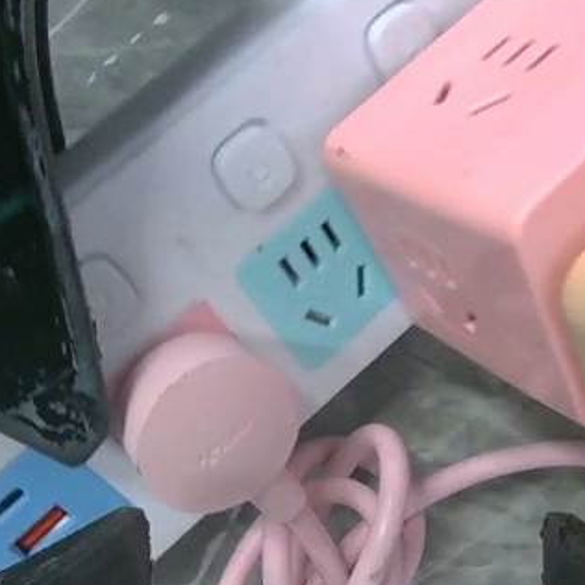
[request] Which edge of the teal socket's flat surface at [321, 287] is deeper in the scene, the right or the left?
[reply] The right edge.
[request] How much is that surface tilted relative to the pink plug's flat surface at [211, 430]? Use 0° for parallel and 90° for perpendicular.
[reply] 3°.
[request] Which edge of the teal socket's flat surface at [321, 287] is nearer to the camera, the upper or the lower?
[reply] The upper edge.
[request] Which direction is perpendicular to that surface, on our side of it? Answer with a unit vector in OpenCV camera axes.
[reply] x=0.36, y=0.24, z=-0.90
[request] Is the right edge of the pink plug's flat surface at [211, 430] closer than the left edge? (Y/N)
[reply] N
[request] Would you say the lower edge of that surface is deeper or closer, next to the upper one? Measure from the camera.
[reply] Deeper.
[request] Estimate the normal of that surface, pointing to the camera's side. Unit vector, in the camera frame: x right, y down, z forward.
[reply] x=0.36, y=0.20, z=-0.91
